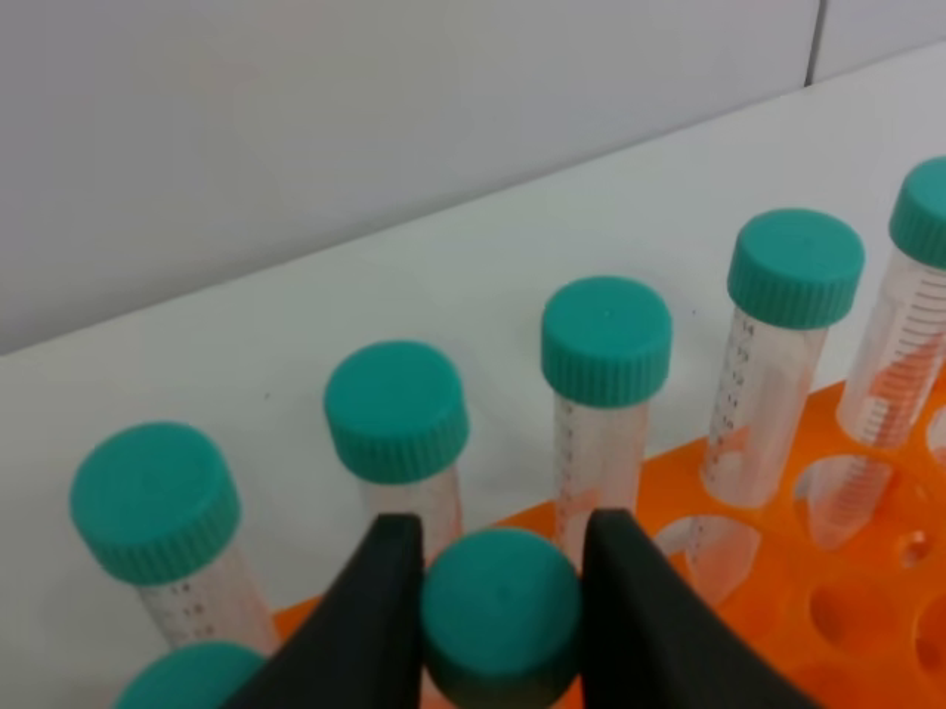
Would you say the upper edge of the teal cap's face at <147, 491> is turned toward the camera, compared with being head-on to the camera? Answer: no
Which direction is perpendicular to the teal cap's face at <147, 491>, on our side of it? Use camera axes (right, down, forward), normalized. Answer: x=-0.03, y=-0.60, z=-0.80
